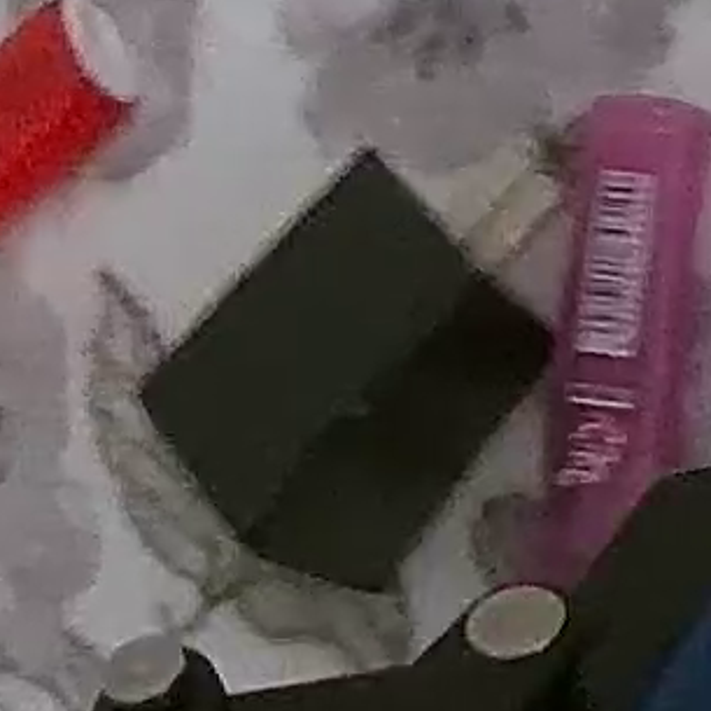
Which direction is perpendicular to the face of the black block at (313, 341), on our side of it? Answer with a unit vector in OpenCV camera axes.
(-0.41, -0.28, -0.87)

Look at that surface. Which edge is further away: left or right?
left

